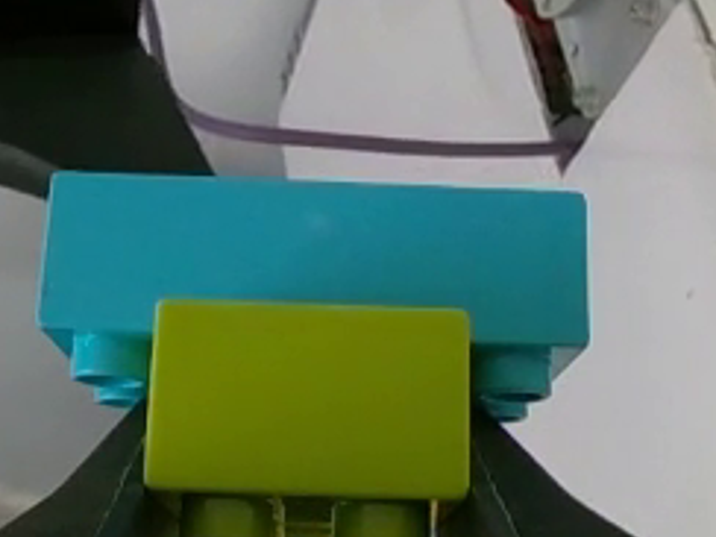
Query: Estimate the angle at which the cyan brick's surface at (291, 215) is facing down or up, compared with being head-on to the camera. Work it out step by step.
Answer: Normal (right, down, forward): x=0.03, y=-0.25, z=-0.97
Result: 17° up
